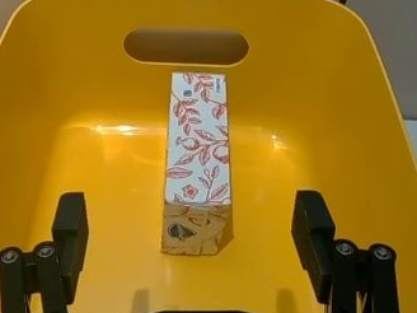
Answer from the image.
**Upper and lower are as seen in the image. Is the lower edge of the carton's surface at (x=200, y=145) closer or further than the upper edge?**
closer

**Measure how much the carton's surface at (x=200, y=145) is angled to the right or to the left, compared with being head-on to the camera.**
4 deg right

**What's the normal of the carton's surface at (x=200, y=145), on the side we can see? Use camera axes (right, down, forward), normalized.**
(0.07, -0.58, -0.81)

